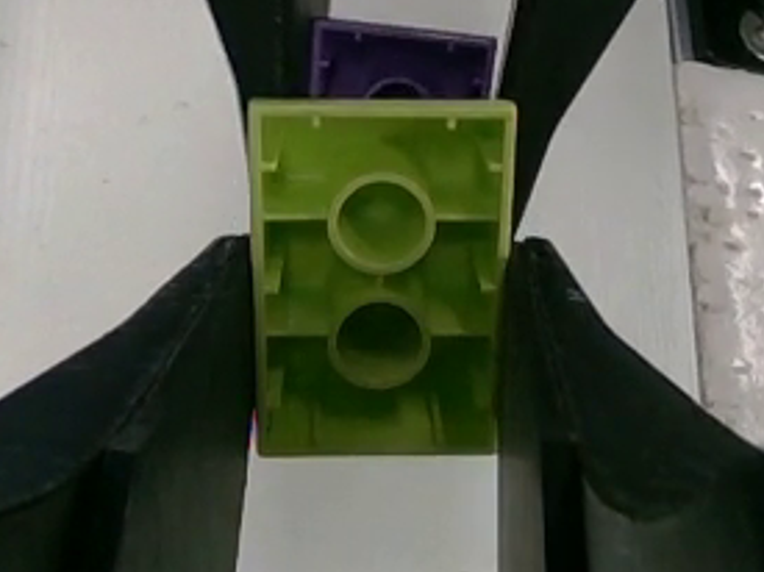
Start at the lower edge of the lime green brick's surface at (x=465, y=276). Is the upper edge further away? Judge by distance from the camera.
No

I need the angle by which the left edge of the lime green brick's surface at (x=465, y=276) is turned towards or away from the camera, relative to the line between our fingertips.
2 deg towards the camera

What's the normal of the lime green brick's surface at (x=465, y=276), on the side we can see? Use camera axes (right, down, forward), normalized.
[0.01, 0.37, -0.93]

